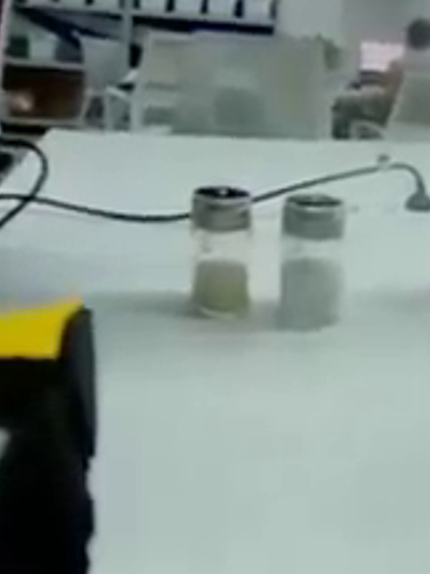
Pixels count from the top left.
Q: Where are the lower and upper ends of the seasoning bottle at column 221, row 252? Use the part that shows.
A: column 219, row 316 and column 224, row 186
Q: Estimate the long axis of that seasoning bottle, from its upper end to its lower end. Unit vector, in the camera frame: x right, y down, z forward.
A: x=-0.04, y=0.92, z=0.39
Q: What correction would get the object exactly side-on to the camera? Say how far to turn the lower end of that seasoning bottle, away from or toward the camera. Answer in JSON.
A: {"turn": "toward", "degrees": 19}
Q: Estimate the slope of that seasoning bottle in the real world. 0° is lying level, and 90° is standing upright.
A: 88 degrees
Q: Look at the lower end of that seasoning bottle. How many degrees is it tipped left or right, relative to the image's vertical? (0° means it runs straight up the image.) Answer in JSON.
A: {"direction": "left", "degrees": 2}
